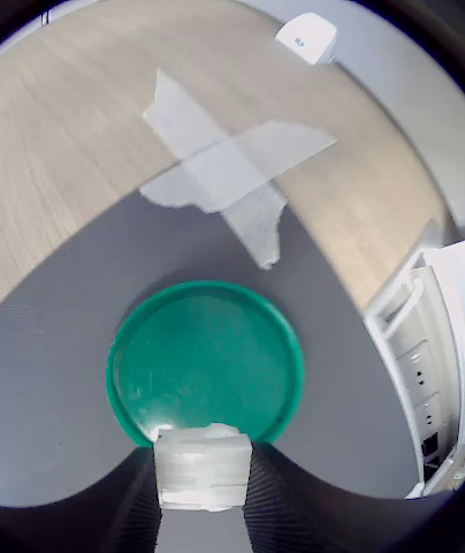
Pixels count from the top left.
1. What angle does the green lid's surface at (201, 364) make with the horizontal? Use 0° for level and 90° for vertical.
1°
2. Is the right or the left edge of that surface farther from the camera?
the right edge
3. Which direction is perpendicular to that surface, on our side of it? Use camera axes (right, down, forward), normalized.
(0.23, -0.09, -0.97)
